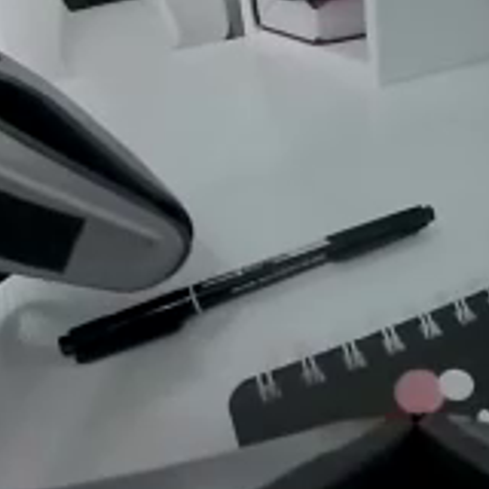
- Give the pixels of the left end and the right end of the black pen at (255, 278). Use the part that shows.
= (60, 350) and (433, 211)
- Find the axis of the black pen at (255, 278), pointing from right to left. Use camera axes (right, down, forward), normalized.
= [-0.94, 0.33, -0.07]
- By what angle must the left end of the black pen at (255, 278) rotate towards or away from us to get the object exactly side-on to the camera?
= turn it away from us by 5 degrees
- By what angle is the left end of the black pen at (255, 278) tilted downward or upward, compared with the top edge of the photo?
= down by 20 degrees
